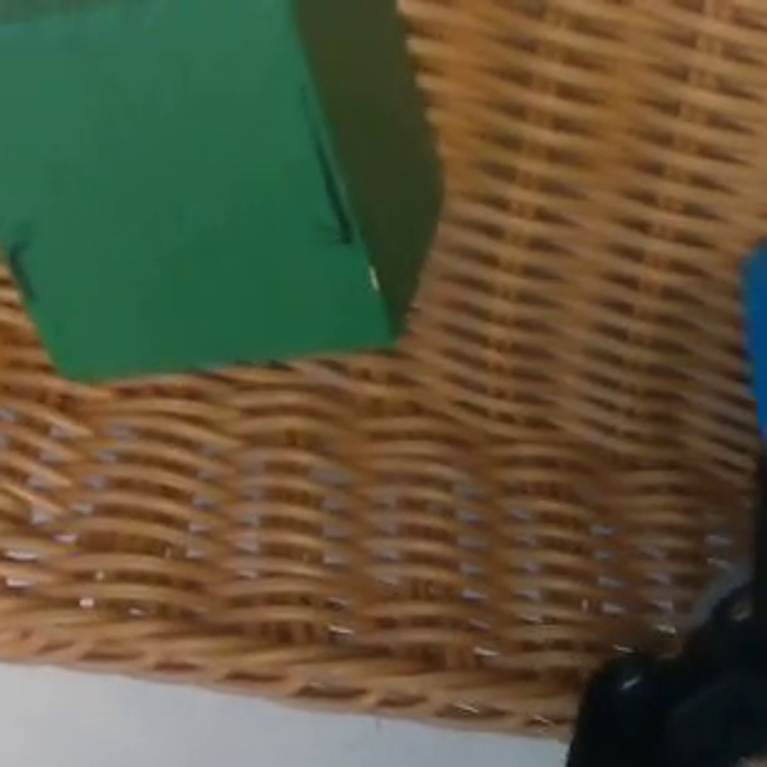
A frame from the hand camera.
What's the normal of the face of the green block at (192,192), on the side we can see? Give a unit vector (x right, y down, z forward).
x=-0.18, y=0.51, z=-0.84
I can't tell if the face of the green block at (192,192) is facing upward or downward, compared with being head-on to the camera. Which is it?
down
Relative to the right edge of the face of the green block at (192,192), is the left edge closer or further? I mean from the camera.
further
